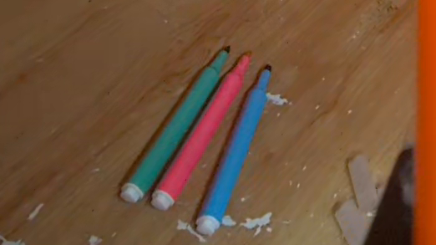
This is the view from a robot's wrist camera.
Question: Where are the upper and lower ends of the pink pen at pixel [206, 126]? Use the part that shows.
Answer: [250, 55] and [157, 208]

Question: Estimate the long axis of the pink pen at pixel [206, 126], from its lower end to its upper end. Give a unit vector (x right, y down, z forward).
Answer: [0.45, -0.77, 0.46]

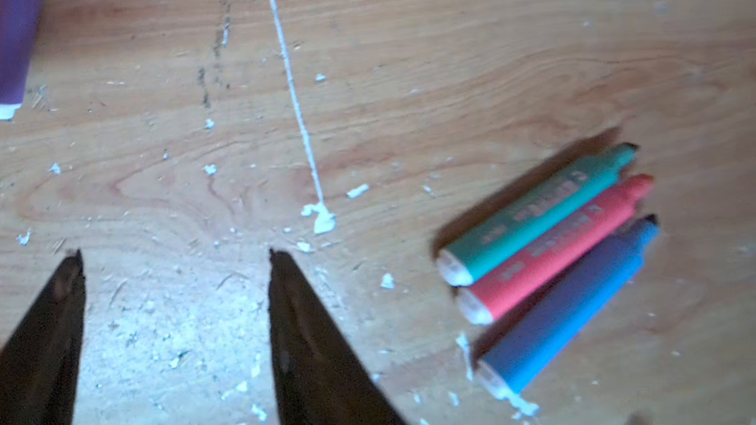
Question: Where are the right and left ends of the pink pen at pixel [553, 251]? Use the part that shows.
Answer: [653, 178] and [465, 316]

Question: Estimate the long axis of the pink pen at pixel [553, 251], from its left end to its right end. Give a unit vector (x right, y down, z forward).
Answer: [0.76, -0.51, 0.39]

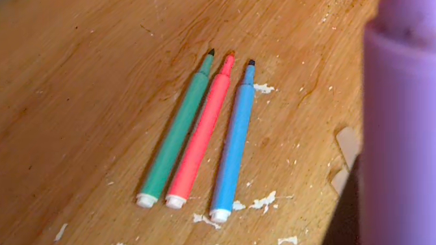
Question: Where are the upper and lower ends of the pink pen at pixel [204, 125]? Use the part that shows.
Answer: [231, 53] and [173, 209]

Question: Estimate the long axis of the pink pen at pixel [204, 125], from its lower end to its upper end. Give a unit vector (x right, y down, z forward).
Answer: [0.28, -0.90, 0.33]

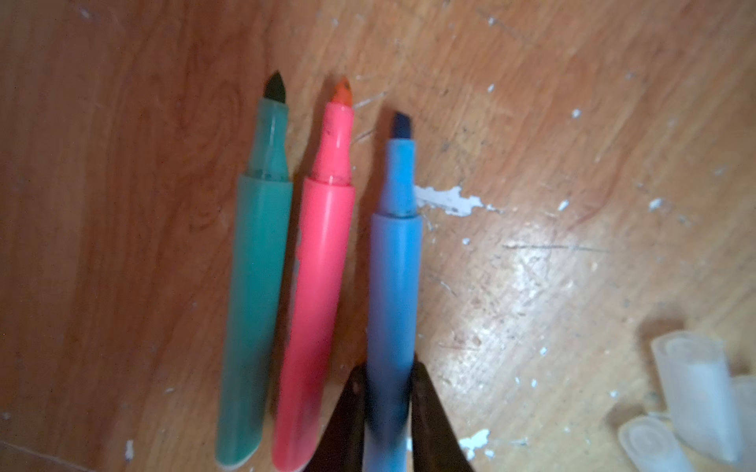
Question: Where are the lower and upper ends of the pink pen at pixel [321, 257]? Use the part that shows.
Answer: [292, 471] and [345, 79]

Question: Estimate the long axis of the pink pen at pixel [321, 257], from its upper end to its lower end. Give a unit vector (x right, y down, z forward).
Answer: [-0.18, 0.95, 0.25]

